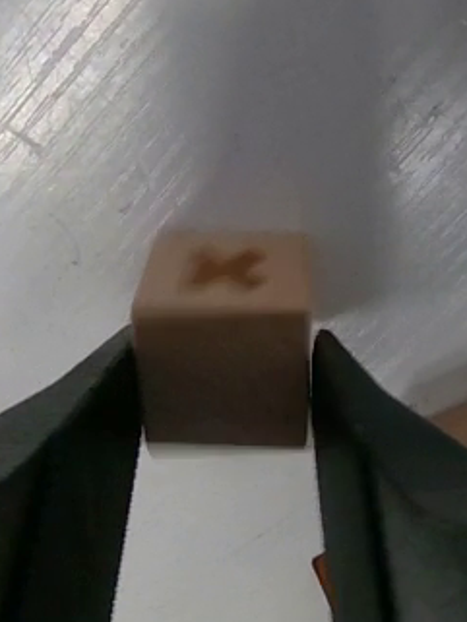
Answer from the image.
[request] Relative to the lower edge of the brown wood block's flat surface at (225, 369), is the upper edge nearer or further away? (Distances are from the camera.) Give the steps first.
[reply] Normal (right, down, forward): x=-0.07, y=0.50, z=-0.86
Result: nearer
